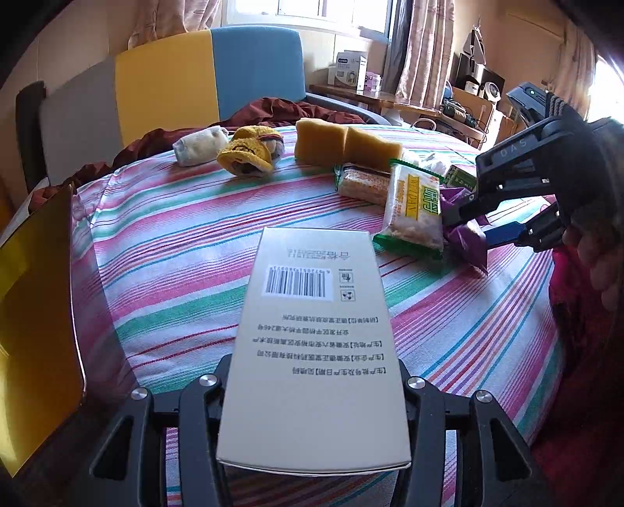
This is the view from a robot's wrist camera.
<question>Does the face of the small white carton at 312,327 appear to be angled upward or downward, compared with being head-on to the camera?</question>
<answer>Up</answer>
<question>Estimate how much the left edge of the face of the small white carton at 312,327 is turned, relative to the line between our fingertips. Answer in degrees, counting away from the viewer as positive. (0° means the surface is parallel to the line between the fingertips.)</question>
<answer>-3</answer>
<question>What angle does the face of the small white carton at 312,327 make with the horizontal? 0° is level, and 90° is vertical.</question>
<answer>6 degrees</answer>
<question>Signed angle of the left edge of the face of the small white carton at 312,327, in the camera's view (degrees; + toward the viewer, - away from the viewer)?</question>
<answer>5</answer>
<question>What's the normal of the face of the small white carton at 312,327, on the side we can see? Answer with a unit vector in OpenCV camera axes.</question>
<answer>(0.07, -0.64, -0.77)</answer>
